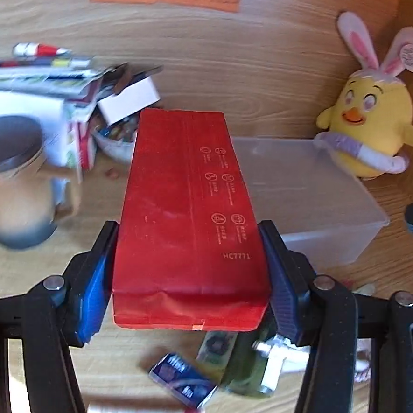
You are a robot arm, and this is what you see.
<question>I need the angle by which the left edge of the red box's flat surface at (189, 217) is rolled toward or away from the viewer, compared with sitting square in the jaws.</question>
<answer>4° toward</answer>
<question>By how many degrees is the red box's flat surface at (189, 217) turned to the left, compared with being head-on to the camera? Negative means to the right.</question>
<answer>-6</answer>
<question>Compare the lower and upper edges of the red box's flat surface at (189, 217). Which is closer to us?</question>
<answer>lower</answer>
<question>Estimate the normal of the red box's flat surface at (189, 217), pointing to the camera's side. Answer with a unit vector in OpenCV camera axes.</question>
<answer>x=0.12, y=-0.70, z=-0.70</answer>
